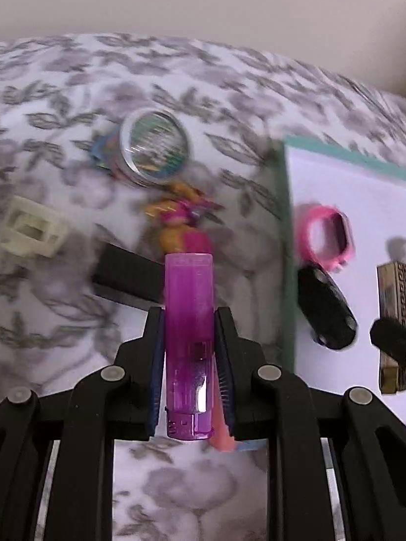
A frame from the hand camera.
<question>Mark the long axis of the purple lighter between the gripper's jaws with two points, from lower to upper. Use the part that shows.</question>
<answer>189,440 and 185,253</answer>
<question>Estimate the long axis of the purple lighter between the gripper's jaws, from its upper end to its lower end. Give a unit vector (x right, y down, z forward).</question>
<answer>[0.03, 1.00, -0.08]</answer>
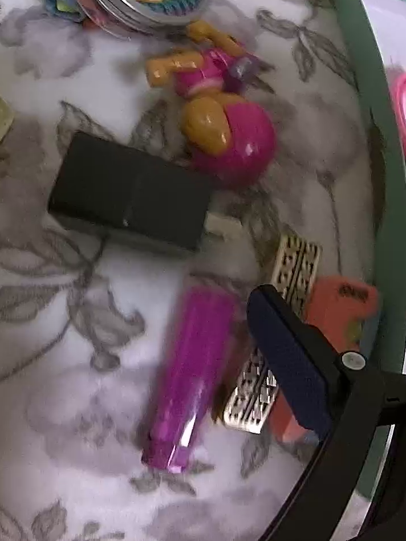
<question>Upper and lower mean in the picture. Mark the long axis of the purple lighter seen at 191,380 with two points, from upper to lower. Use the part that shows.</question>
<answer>215,287 and 160,470</answer>
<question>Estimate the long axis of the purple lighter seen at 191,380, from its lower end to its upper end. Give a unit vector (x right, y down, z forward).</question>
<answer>[0.20, -0.97, 0.10]</answer>
